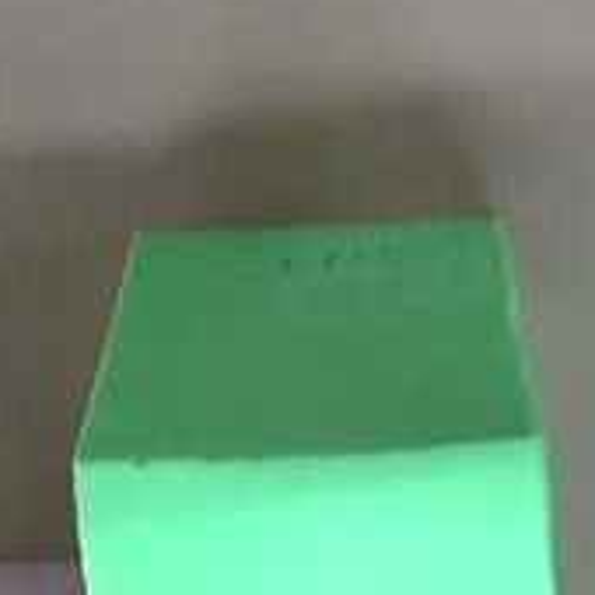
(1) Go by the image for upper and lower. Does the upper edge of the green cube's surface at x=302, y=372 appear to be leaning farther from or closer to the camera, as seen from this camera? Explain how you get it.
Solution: Normal (right, down, forward): [-0.04, -0.90, -0.43]
Result: Farther
